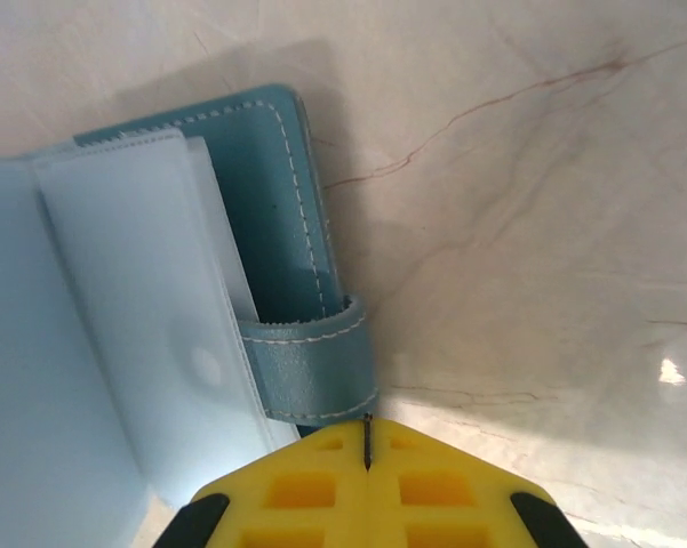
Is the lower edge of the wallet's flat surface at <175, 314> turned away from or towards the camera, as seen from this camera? away
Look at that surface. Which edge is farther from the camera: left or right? left
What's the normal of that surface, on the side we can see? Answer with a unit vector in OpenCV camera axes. [-0.43, 0.33, -0.84]
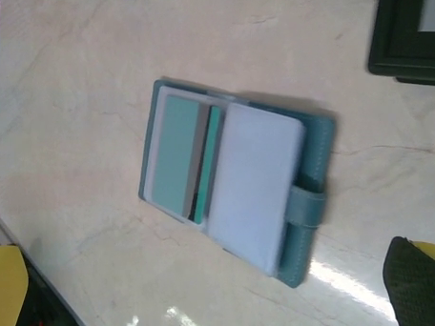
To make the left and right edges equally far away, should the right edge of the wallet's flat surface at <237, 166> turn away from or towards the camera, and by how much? turn it away from the camera by 41 deg
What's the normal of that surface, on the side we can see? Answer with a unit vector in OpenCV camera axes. [-0.69, 0.06, -0.72]
